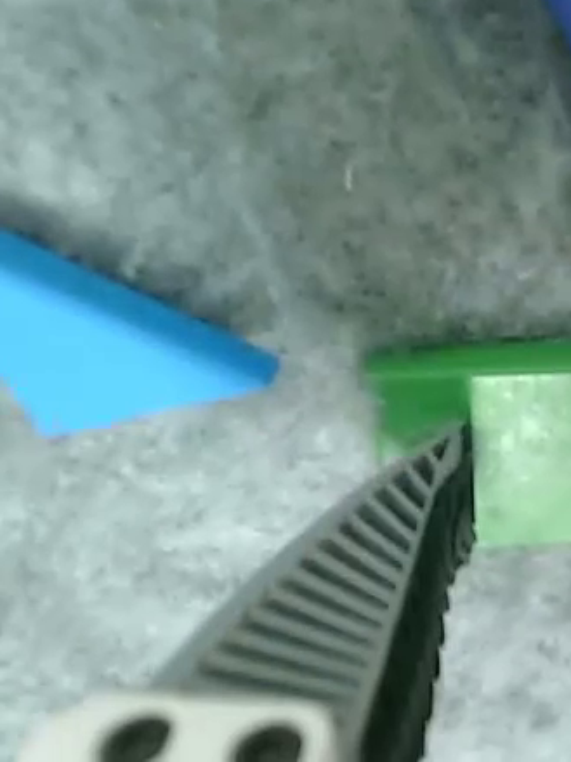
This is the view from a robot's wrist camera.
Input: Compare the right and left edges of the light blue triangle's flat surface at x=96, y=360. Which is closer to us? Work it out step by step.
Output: Normal (right, down, forward): (-0.23, 0.60, -0.77)
Result: right
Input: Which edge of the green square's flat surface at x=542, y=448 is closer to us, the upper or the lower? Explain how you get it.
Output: Normal (right, down, forward): (-0.26, 0.55, -0.79)
Result: upper
